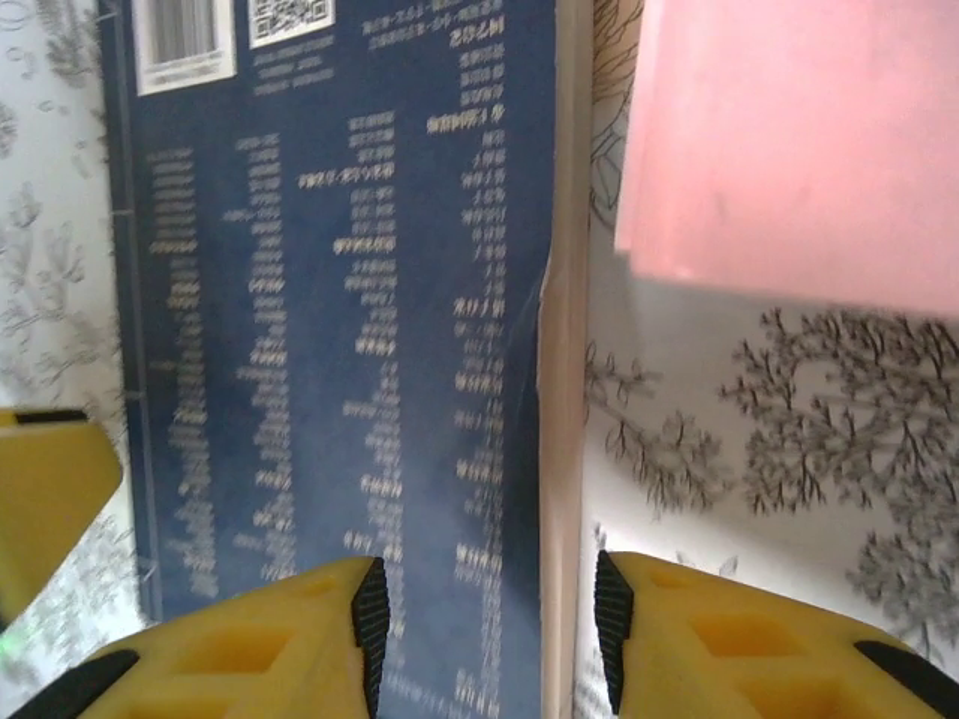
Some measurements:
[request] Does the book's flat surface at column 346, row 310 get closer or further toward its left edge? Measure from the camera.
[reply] further
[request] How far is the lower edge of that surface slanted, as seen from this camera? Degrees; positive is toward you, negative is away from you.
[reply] -3
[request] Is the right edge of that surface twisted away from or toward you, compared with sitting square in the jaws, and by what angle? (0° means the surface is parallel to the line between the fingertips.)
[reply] 27 degrees toward me
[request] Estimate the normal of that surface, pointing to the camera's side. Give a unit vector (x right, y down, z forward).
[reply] [-0.46, 0.11, -0.88]
